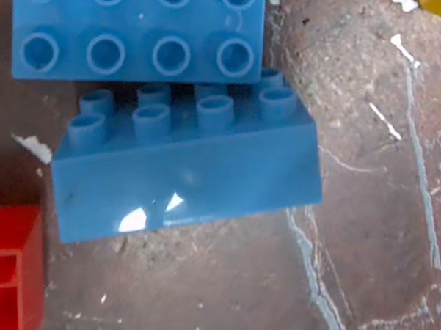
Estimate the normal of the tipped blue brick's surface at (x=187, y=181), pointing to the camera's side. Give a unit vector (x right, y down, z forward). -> (0.11, 0.44, -0.89)
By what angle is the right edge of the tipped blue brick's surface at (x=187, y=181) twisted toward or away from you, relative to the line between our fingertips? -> Away by 5°
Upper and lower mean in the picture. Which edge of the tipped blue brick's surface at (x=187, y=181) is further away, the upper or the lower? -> Lower
